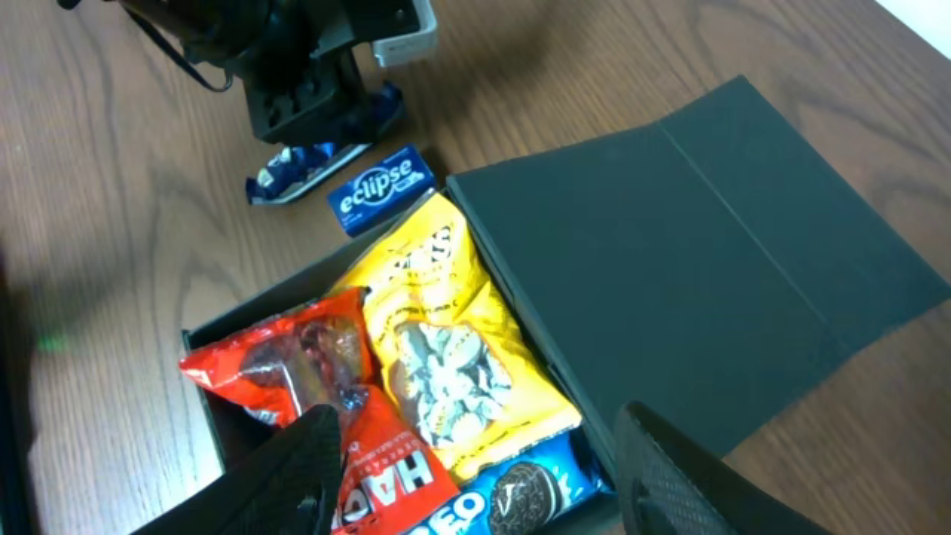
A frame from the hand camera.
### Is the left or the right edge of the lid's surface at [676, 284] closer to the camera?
left

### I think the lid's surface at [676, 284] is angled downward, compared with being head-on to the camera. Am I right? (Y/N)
N

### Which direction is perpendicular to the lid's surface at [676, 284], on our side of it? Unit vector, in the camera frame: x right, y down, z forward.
x=0.25, y=-0.49, z=-0.84

